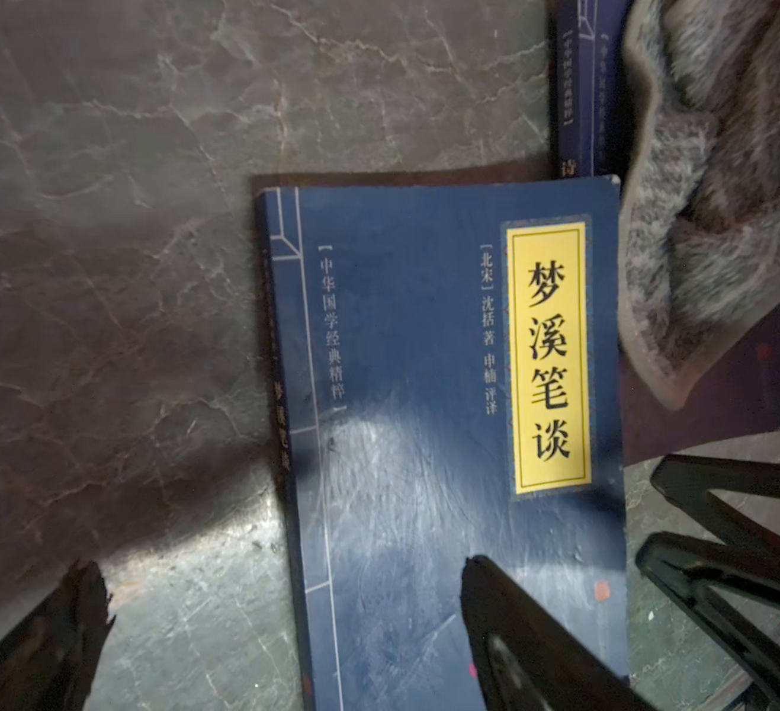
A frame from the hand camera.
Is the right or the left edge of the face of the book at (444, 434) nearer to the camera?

Left.

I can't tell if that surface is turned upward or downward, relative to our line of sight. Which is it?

Down.

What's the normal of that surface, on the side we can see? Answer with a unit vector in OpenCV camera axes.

x=0.46, y=0.12, z=-0.88

